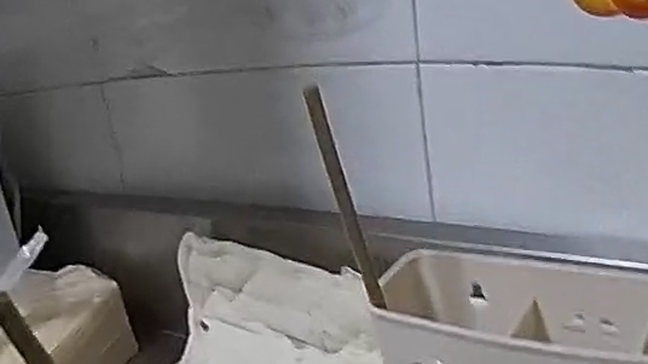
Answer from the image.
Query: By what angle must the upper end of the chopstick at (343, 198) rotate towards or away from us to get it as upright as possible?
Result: turn it towards us by 2°
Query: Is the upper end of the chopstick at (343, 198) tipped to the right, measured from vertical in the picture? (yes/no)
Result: no
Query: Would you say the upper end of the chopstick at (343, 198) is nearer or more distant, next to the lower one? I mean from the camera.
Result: nearer
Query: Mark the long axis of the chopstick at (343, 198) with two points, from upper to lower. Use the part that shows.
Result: (310, 84) and (380, 311)
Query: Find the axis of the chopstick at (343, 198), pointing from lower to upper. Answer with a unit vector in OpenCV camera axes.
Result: x=-0.30, y=-0.91, z=-0.30
